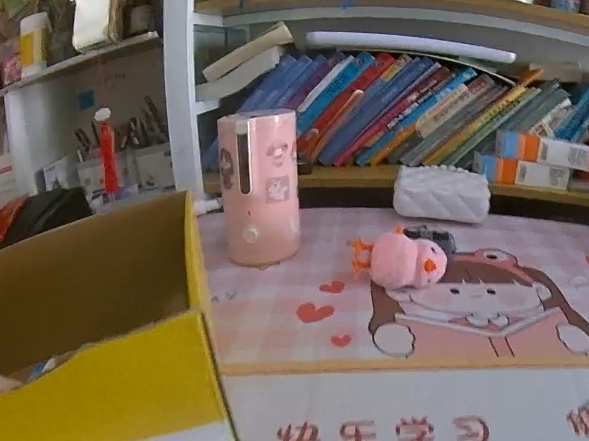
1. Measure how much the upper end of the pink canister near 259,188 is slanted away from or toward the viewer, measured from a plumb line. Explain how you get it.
Ends: upper 255,112; lower 266,265
Axis, lower to upper (right, down, forward): (-0.07, -0.94, -0.32)
Up: (-0.07, -0.94, -0.34)
Result: away by 1°
